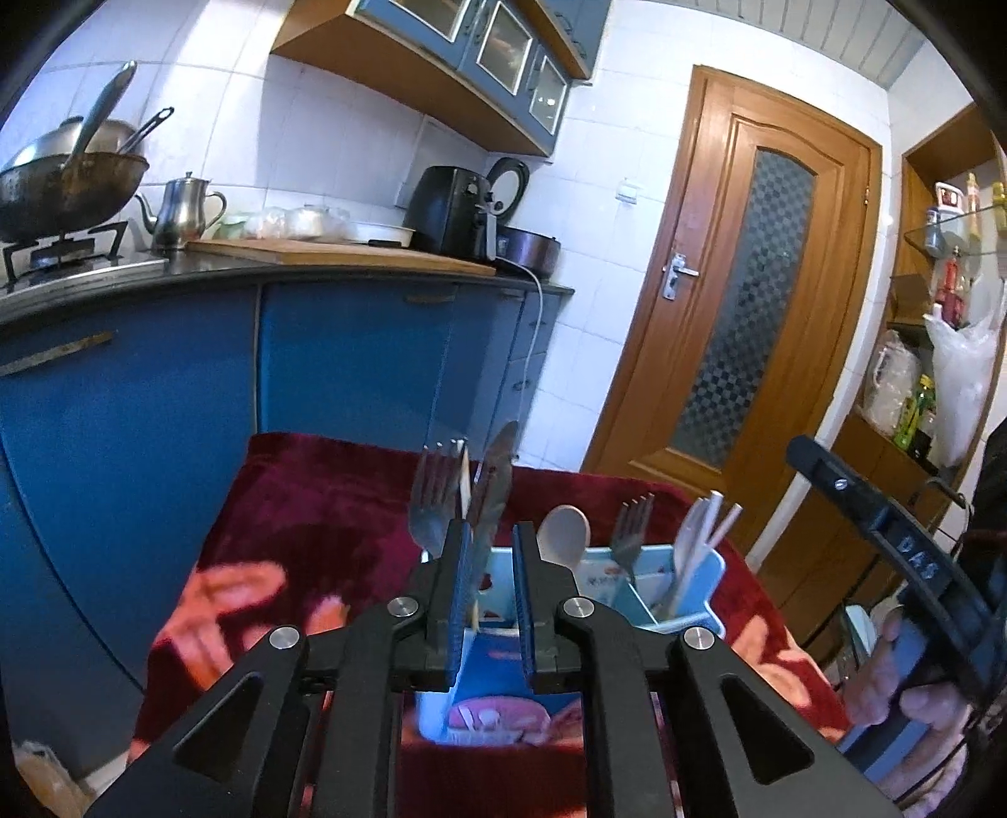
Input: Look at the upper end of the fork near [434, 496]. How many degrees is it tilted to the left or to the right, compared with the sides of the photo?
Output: Right by 11°
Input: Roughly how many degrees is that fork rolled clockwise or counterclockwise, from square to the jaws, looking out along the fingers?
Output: CW by 13°
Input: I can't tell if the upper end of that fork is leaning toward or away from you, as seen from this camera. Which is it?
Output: Toward
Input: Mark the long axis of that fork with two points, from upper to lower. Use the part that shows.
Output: [446, 437] and [422, 556]
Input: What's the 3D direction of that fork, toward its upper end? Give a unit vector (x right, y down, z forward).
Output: [0.24, -0.95, -0.20]
